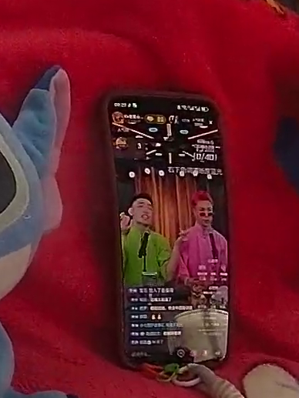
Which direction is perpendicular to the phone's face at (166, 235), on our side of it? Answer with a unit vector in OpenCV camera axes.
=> (0.30, -0.01, -0.95)
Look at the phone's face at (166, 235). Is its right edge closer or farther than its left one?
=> farther
